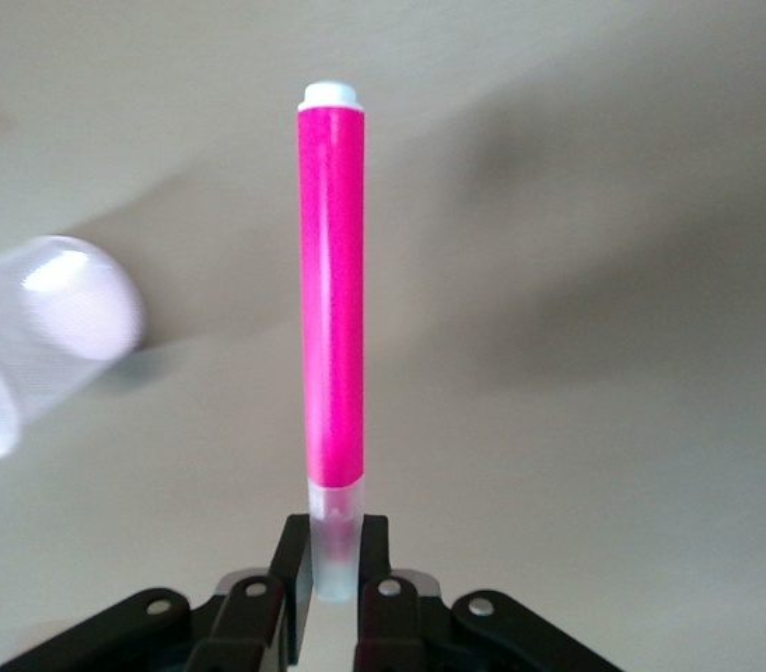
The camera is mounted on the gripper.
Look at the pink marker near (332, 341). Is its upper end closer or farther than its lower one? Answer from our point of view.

closer

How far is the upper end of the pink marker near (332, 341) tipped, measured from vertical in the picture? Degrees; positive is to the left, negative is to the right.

1

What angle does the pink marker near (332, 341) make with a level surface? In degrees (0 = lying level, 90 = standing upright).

9°

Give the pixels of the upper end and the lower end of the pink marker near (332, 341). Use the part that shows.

(329, 82) and (336, 601)

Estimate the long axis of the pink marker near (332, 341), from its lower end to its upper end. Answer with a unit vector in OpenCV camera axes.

[0.02, -0.95, -0.32]

